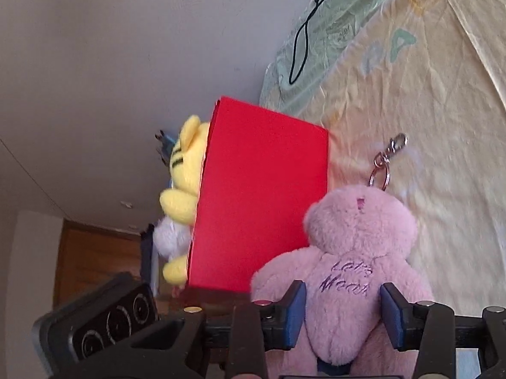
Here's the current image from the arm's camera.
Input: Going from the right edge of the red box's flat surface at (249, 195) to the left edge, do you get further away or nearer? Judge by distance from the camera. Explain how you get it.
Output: Normal (right, down, forward): x=0.30, y=-0.34, z=-0.89
Result: nearer
